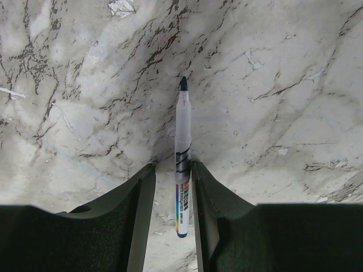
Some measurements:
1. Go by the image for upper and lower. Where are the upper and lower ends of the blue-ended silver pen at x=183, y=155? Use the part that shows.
x=183, y=76 and x=182, y=237
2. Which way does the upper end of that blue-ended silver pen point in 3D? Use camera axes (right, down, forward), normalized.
[0.00, -0.85, -0.52]
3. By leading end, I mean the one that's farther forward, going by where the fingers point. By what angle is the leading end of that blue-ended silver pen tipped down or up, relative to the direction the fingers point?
Up by 72 degrees
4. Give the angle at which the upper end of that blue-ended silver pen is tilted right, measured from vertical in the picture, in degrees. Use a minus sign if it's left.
0
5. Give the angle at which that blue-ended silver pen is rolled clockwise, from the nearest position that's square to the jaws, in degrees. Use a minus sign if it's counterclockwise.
0
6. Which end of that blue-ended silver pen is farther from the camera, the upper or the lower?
The lower end
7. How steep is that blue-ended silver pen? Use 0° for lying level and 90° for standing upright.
4 degrees
